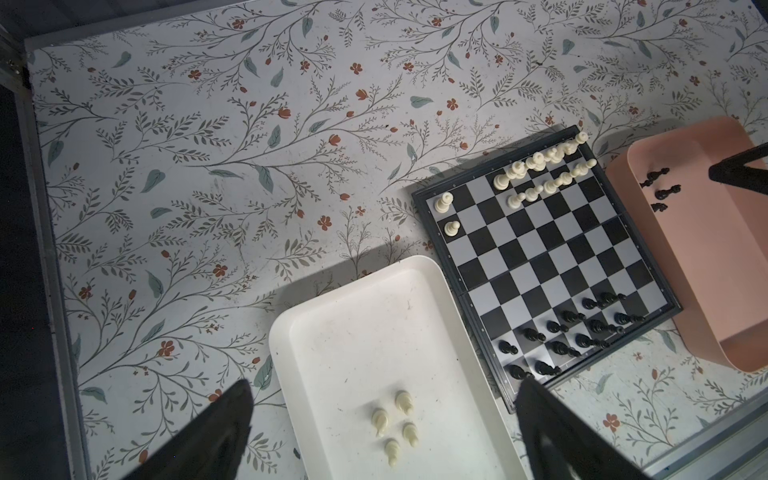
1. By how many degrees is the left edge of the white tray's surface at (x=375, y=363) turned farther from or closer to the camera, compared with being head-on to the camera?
closer by 3°
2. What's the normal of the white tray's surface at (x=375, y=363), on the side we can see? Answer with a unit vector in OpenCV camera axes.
(0.08, -0.21, -0.97)
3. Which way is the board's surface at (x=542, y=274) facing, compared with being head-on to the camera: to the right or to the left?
right
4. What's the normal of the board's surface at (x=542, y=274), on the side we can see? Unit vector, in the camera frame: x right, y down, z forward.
(0.08, -0.22, -0.97)
